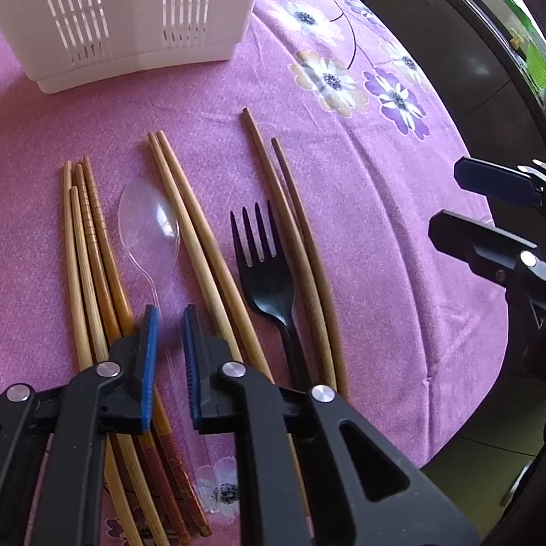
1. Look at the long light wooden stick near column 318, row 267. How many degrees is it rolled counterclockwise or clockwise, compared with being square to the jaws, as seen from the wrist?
16 degrees counterclockwise
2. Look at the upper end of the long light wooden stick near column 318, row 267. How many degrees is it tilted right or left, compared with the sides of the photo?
16 degrees left
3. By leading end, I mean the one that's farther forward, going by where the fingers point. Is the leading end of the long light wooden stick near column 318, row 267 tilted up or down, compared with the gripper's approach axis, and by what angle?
62 degrees up
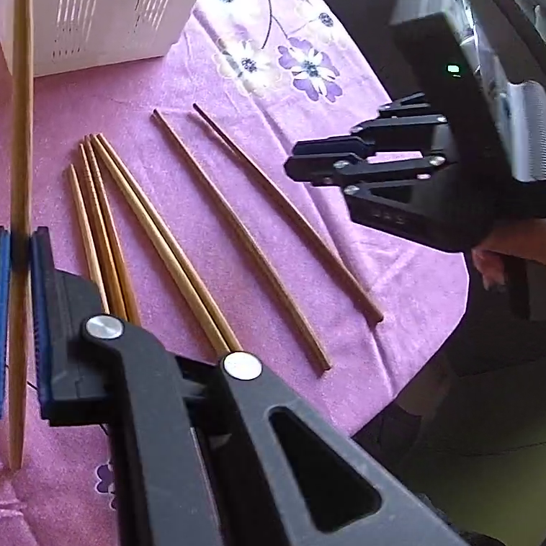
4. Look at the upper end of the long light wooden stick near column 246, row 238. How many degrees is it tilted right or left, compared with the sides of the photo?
34 degrees left
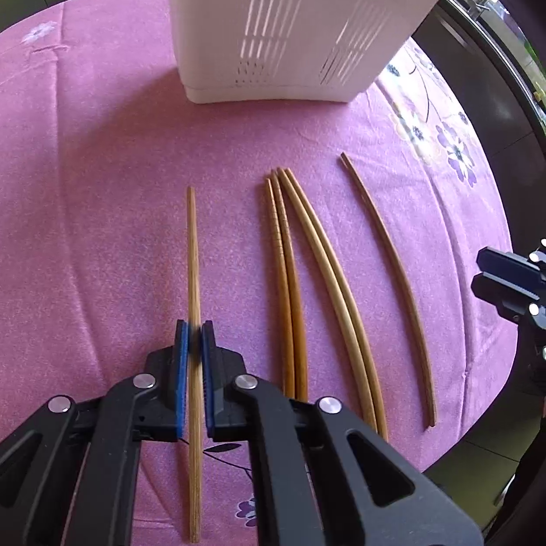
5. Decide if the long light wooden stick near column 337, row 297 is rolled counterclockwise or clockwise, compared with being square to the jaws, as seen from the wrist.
counterclockwise
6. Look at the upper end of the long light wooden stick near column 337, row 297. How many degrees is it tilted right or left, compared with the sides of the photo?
19 degrees left
